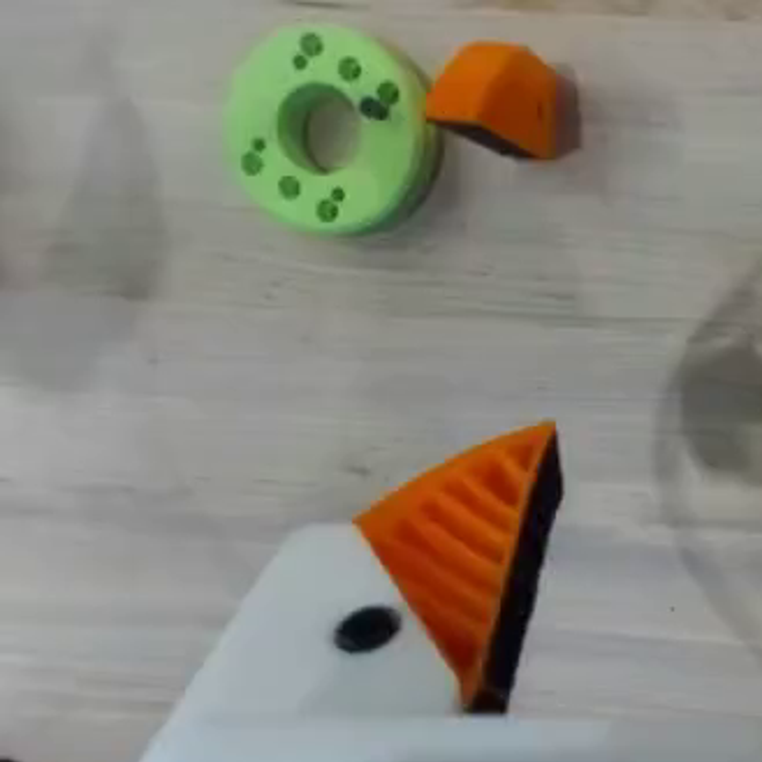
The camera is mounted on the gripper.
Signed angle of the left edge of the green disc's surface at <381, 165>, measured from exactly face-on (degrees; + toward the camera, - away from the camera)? -27
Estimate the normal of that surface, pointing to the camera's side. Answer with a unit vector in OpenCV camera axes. x=-0.46, y=0.11, z=-0.88
